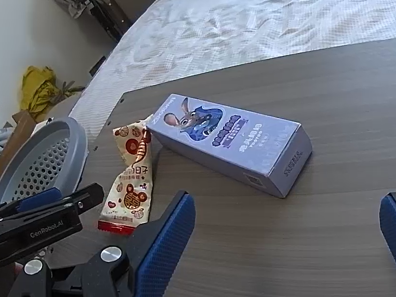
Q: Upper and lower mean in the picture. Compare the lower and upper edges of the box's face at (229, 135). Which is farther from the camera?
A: Upper.
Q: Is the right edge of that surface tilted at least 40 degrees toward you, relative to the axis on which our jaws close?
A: No.
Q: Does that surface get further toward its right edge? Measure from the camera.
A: No.
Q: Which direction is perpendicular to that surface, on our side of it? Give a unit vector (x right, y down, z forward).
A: x=-0.52, y=-0.57, z=-0.63
